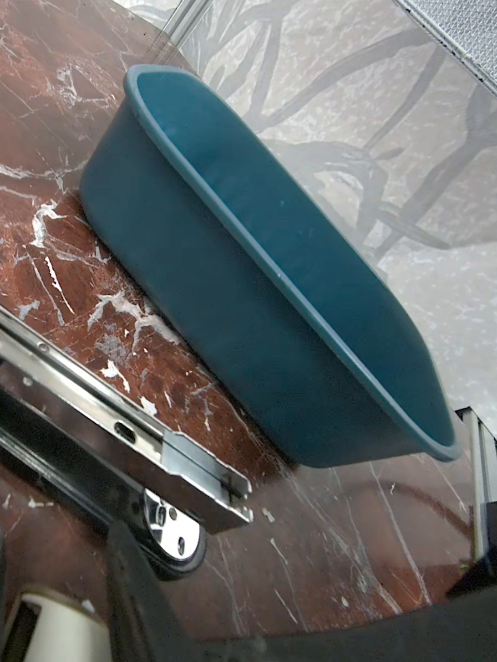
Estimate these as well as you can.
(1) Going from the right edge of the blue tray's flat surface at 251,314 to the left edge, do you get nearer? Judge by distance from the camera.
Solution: No
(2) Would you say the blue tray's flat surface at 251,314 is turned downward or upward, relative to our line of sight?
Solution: Down
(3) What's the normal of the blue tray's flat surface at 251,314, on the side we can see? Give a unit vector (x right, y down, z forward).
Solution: [-0.30, 0.53, -0.79]
